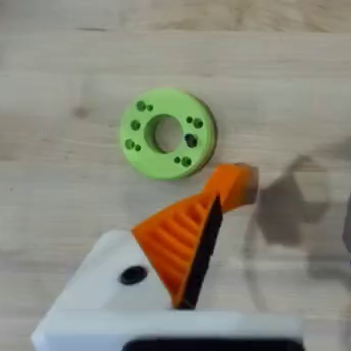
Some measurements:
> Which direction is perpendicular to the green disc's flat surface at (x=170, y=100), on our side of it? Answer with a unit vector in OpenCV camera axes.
[-0.36, 0.00, -0.93]
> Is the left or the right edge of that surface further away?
left
